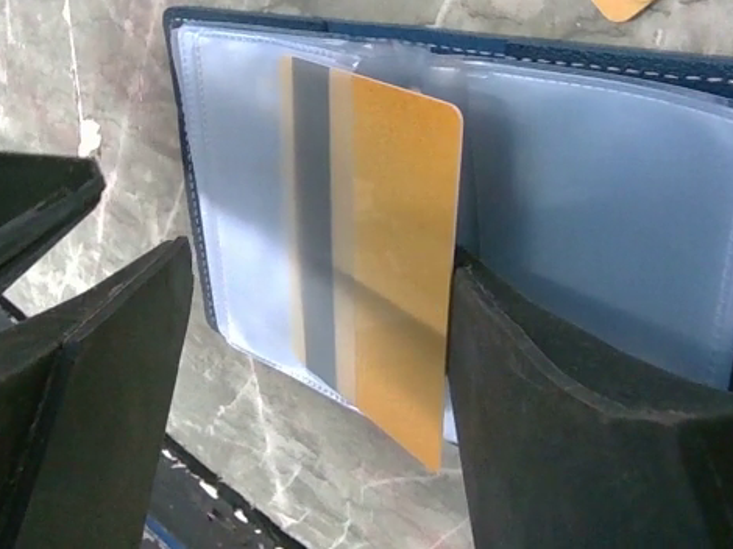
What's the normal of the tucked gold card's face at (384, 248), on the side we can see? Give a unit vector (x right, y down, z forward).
(-0.70, 0.39, -0.59)

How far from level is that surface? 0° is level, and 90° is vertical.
8 degrees

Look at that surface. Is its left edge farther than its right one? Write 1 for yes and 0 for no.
1

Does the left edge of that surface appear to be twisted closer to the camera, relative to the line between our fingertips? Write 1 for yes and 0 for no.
0

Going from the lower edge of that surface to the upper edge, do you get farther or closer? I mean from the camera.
closer

